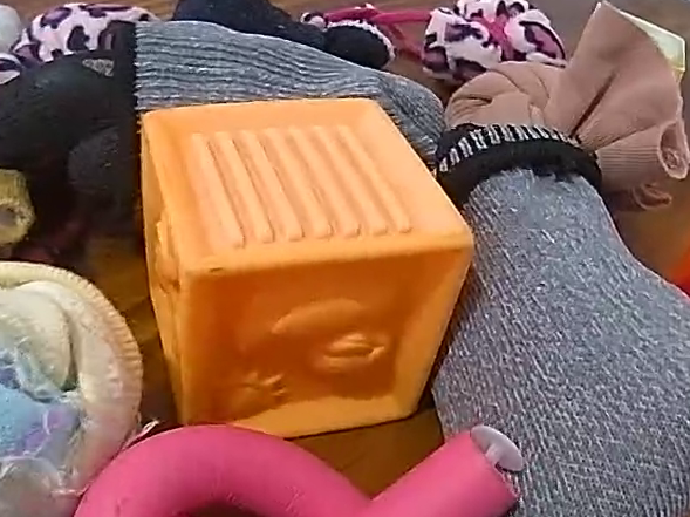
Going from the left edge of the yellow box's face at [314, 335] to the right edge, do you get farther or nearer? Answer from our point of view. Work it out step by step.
Normal (right, down, forward): (0.31, 0.65, -0.69)
Result: farther
